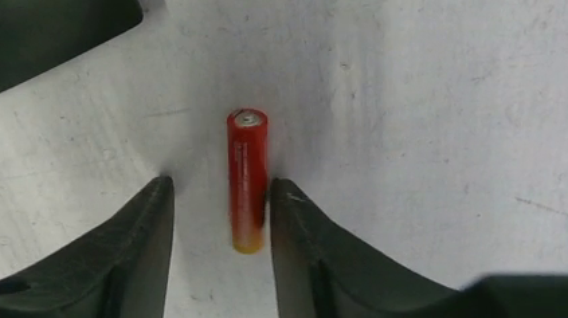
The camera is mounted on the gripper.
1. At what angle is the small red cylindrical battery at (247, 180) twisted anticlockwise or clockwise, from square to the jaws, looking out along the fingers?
anticlockwise by 1 degree
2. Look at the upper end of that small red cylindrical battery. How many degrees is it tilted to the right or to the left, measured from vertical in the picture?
0 degrees
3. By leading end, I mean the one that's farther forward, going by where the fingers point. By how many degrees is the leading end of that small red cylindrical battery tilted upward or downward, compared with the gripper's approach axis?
upward by 73 degrees
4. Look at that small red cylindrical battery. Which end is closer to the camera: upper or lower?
the upper end
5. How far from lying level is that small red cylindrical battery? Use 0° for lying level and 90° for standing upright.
0 degrees
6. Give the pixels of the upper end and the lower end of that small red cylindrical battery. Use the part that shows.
(248, 109) and (247, 252)
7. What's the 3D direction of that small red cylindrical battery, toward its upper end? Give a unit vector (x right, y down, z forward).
[0.04, -0.81, -0.59]
